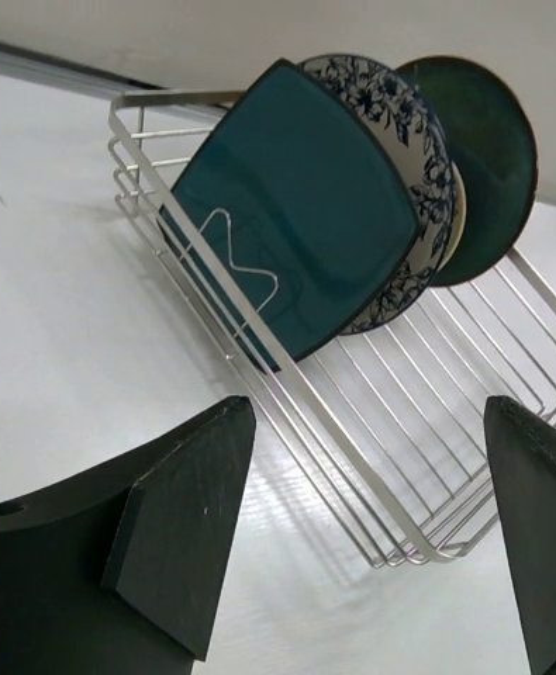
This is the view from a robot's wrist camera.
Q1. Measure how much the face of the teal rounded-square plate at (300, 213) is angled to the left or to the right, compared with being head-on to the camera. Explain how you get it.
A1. Normal (right, down, forward): (-0.53, 0.06, -0.85)
Result: 30 degrees left

